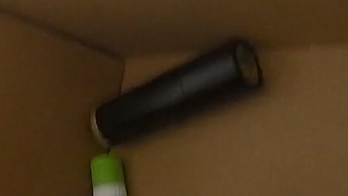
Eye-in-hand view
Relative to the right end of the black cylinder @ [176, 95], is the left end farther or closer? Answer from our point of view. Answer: Farther.
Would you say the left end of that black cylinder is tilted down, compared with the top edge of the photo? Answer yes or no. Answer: Yes.
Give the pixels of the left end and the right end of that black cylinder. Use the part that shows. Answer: [94, 133] and [258, 58]
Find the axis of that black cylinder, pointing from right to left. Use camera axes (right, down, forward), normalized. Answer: x=-0.77, y=0.35, z=0.53
